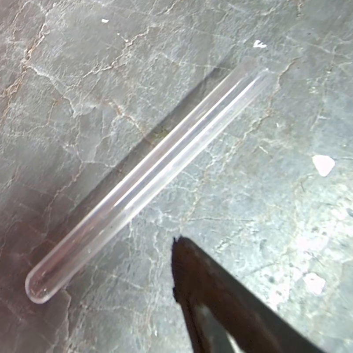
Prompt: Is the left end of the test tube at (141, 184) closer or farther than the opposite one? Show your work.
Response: Ends: left (27, 295); right (263, 65)
Axis, right to left (right, down, forward): x=-0.69, y=0.69, z=-0.24
Result: closer

